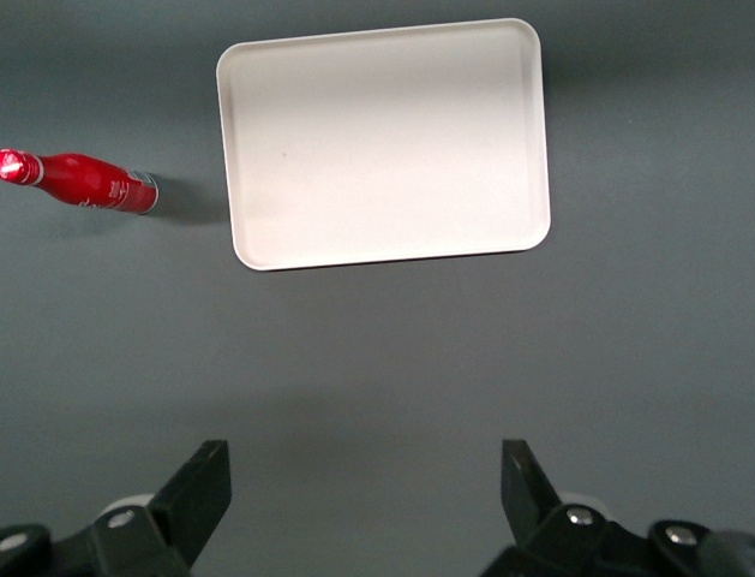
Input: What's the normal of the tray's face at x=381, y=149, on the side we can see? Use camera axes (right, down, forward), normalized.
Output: x=-0.06, y=0.07, z=-1.00
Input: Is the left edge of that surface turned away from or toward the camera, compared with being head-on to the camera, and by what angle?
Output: Away from the camera by 3°.
